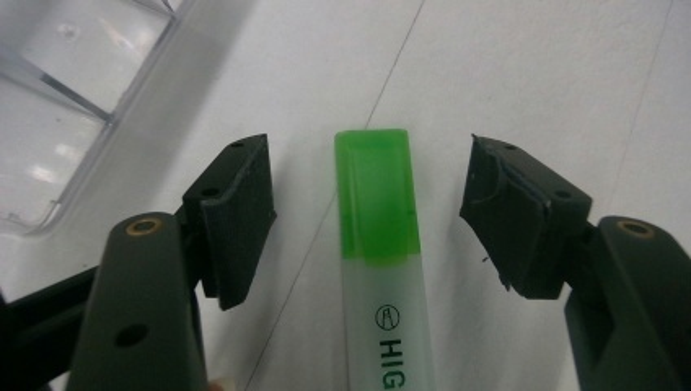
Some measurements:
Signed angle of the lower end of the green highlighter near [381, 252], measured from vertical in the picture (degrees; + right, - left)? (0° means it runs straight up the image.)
4
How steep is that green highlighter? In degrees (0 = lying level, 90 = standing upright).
1 degree
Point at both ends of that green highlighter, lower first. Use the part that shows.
[391, 390] and [372, 129]
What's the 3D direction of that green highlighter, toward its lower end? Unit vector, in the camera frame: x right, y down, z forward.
[0.06, 0.99, -0.14]
